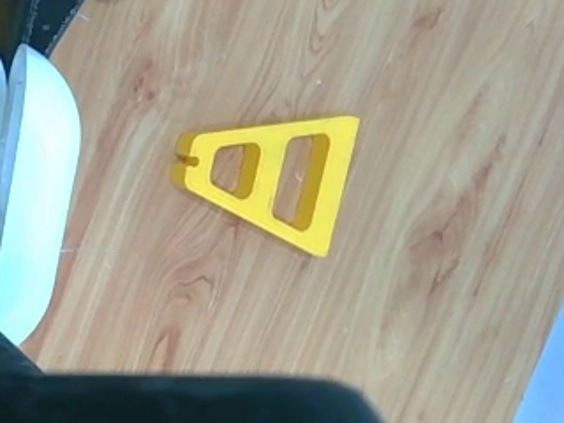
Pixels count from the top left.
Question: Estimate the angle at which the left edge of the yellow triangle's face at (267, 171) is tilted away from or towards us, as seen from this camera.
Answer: 40 deg towards us

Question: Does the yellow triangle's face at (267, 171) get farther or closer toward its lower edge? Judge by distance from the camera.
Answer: farther

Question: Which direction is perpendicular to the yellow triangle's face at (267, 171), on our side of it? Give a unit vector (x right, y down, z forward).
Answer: [0.65, 0.20, -0.73]

